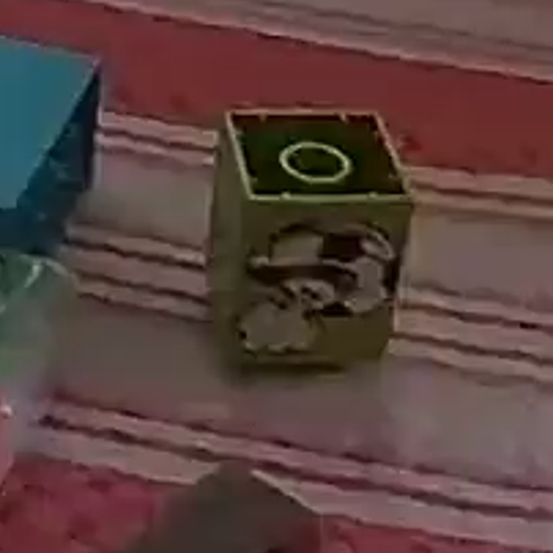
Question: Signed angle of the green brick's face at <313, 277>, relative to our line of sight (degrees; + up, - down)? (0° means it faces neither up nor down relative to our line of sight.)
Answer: -37

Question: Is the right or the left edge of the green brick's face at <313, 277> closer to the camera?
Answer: Left

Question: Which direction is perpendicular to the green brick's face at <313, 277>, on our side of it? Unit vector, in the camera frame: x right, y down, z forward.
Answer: [0.13, 0.59, -0.80]

